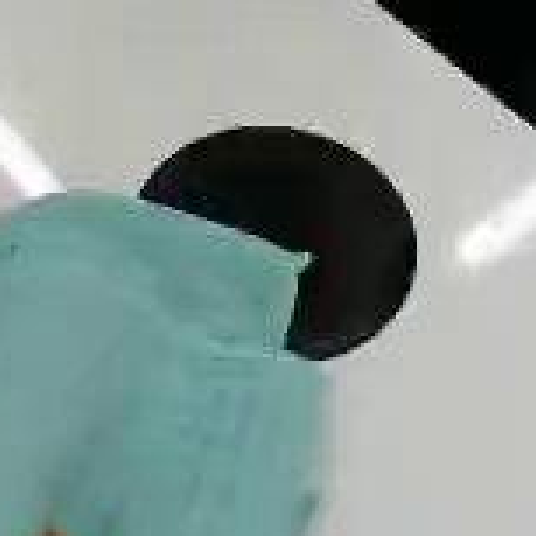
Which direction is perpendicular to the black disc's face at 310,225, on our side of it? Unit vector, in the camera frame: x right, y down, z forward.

(0.19, -0.52, -0.83)

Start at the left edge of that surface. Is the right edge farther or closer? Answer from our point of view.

farther

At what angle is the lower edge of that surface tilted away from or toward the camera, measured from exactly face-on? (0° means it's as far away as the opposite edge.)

35° toward

